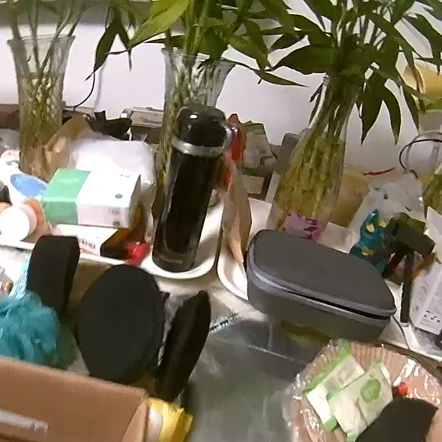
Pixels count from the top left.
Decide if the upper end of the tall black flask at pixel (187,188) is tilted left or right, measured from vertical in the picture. Right.
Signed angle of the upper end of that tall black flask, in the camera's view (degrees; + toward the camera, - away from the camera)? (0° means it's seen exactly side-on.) 29
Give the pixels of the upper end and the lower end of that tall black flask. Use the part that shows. (202,105) and (172,271)
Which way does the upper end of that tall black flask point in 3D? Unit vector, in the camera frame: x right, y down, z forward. (0.21, -0.83, -0.51)
